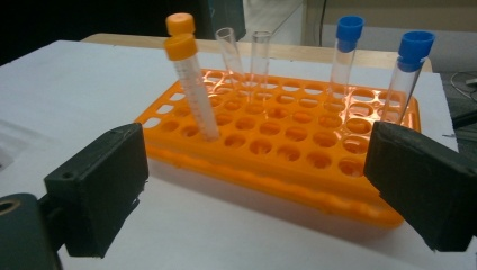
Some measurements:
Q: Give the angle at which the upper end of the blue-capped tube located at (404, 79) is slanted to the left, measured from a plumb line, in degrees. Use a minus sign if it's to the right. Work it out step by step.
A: Ends: upper (420, 31); lower (389, 122)
Axis, lower to upper (right, down, forward): (-0.27, -0.56, -0.78)
Up: (-0.12, -0.73, -0.67)
Result: 1
